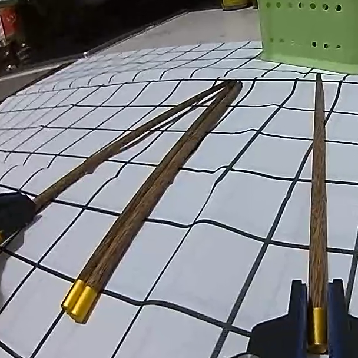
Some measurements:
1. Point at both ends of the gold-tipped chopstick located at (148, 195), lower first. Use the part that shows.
(70, 317) and (240, 81)
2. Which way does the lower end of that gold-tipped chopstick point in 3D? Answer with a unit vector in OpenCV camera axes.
x=-0.40, y=0.57, z=-0.72
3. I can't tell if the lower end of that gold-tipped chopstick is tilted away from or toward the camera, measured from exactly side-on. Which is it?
Toward
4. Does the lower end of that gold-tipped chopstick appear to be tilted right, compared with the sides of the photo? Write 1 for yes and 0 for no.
0
